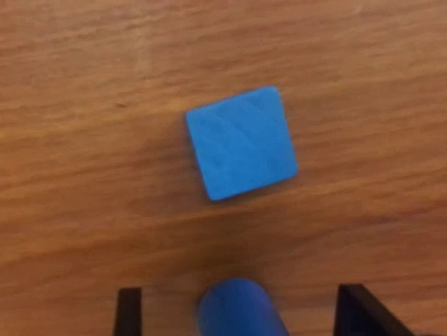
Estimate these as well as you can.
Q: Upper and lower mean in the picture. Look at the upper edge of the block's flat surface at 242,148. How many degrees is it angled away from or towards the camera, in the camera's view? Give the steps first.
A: Normal (right, down, forward): (0.07, 0.07, -1.00)
Result: Towards by 2°
